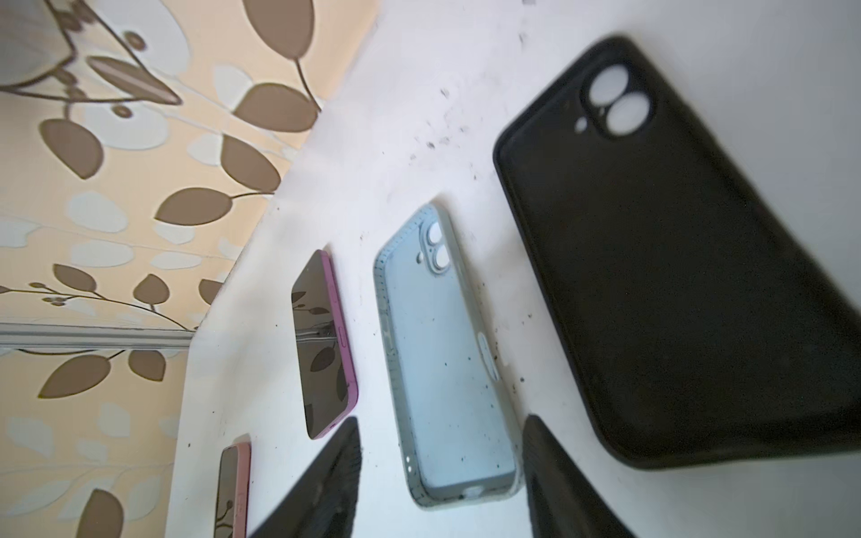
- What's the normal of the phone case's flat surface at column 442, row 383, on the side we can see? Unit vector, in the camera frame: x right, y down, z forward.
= (-0.71, -0.18, -0.68)
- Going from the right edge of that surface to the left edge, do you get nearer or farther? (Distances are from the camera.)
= farther
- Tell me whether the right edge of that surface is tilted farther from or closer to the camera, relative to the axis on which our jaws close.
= closer to the camera
